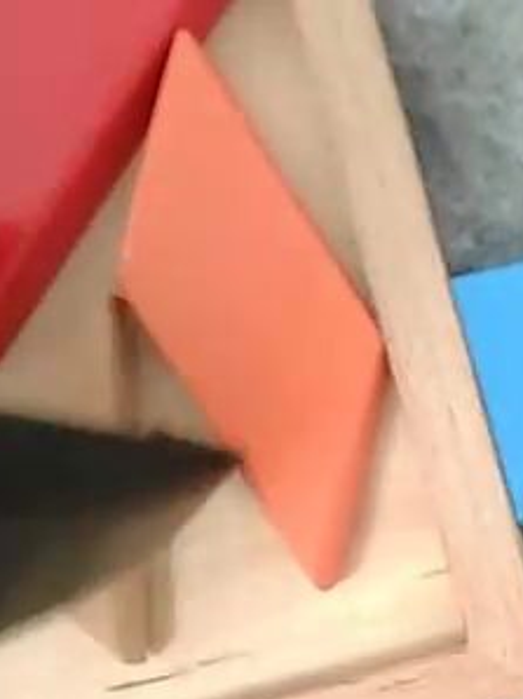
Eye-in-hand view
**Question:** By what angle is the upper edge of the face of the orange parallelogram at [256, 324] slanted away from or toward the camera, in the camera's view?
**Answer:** 10 deg away

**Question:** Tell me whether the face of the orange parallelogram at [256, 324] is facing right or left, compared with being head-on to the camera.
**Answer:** left

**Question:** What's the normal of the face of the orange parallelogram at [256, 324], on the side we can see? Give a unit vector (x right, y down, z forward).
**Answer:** (-0.23, -0.15, -0.96)

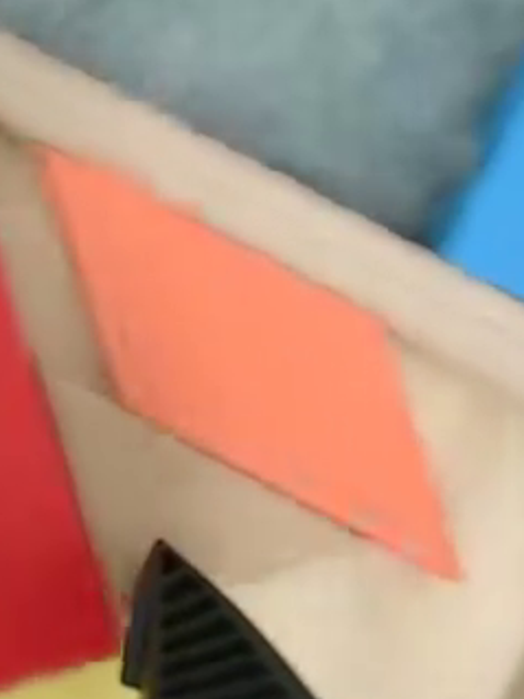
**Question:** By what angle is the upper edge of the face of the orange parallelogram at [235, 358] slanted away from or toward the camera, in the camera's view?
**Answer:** 2 deg away

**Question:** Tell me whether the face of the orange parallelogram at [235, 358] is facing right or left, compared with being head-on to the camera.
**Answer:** right

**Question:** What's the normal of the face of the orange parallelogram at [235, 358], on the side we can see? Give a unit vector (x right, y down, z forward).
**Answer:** (0.34, -0.04, -0.94)

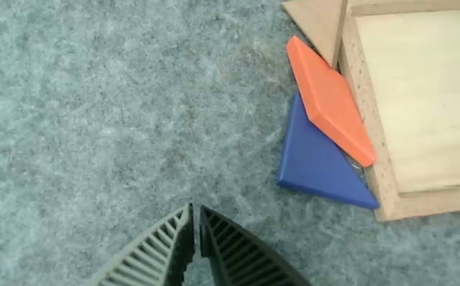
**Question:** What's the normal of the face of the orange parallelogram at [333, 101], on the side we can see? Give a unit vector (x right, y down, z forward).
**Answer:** (0.47, -0.46, -0.75)

